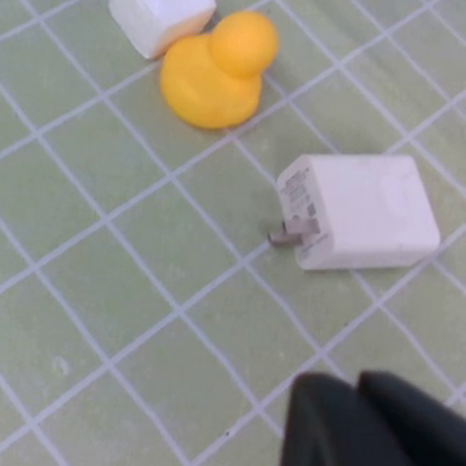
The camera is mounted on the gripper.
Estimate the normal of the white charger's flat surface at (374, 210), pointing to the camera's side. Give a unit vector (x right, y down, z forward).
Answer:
x=0.47, y=-0.38, z=-0.80
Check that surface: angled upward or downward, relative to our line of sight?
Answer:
upward
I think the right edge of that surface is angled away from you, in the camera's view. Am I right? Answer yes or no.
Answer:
yes
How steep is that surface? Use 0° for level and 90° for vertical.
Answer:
1 degree
